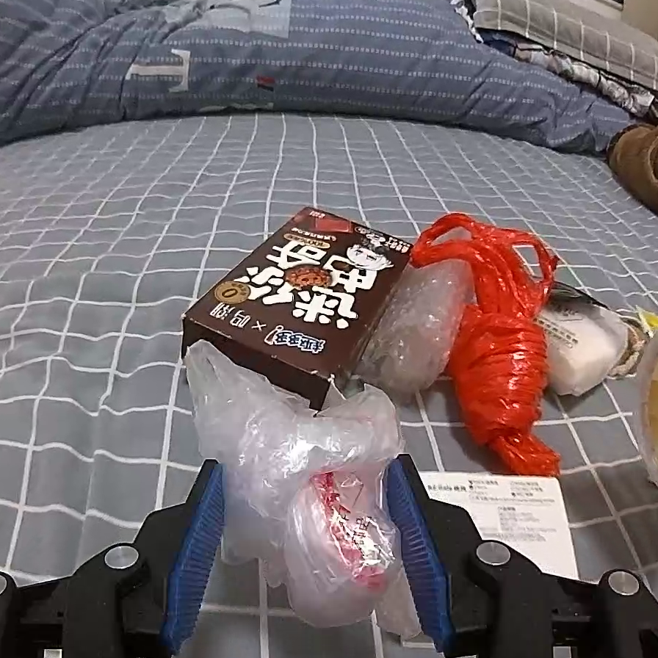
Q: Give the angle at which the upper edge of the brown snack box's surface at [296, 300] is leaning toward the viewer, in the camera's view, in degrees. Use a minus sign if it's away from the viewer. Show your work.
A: Normal (right, down, forward): (0.13, -0.72, -0.69)
Result: -50
